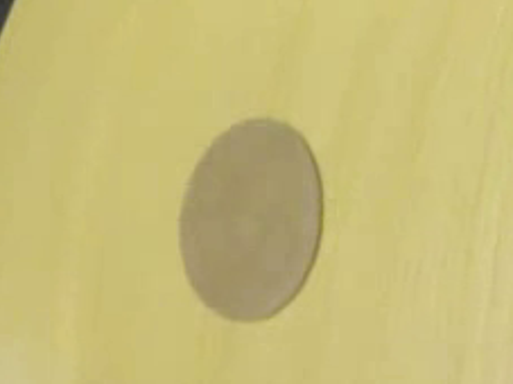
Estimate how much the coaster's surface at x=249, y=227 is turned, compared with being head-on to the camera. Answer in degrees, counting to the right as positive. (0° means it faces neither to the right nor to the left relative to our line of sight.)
-48
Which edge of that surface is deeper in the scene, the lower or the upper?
The upper edge
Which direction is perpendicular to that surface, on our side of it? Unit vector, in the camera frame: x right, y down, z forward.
(-0.72, -0.25, -0.65)
